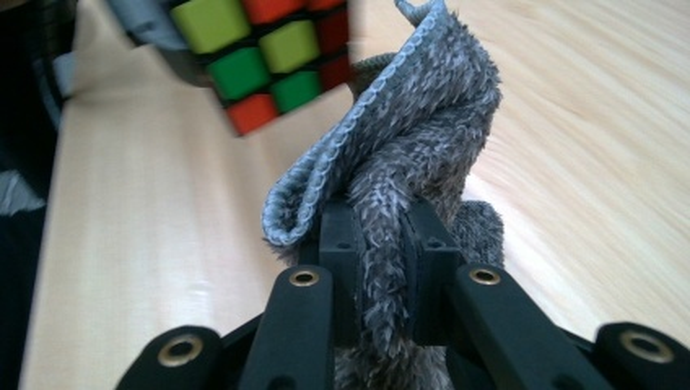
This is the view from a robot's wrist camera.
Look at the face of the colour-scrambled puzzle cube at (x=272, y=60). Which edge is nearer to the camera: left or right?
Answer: The left edge
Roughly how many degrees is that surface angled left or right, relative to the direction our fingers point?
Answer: Right by 36 degrees
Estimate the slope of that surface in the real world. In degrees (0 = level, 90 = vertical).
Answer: 85 degrees
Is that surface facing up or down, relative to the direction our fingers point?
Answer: Down
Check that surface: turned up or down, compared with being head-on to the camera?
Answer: Down
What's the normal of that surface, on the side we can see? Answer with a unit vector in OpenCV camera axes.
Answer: x=0.54, y=0.62, z=-0.57
